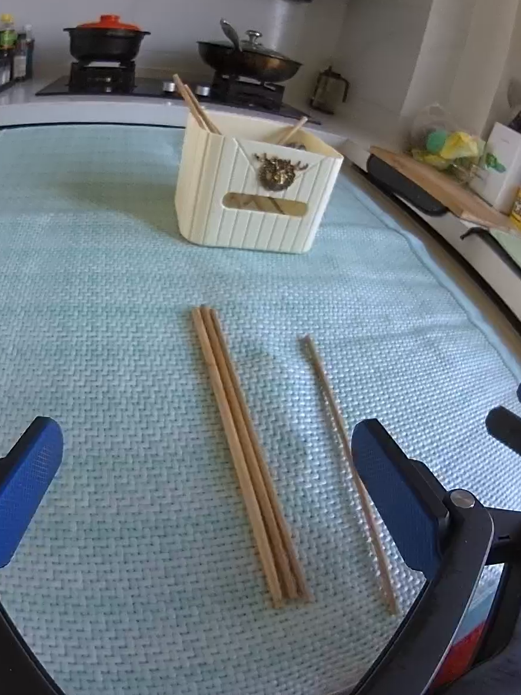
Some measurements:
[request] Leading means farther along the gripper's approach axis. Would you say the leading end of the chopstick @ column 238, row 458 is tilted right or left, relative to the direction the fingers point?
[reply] Left.
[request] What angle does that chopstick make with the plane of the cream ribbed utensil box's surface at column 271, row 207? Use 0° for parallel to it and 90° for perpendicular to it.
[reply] 86 degrees.
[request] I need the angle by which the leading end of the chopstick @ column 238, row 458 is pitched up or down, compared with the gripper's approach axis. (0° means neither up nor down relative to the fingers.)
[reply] Up by 29 degrees.
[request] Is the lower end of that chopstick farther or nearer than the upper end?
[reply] Nearer.
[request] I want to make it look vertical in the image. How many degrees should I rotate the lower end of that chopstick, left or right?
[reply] Turn it left by 16 degrees.
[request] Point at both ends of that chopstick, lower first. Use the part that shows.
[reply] column 280, row 606 and column 195, row 308
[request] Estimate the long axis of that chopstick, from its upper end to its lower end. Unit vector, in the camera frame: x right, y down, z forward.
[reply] (0.30, 0.74, -0.60)
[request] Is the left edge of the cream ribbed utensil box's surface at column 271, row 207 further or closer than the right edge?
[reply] Closer.
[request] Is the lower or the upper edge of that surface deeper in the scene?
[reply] Lower.
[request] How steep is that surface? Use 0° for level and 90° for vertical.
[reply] 90 degrees.
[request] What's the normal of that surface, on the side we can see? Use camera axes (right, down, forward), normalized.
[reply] (0.24, 0.75, -0.62)
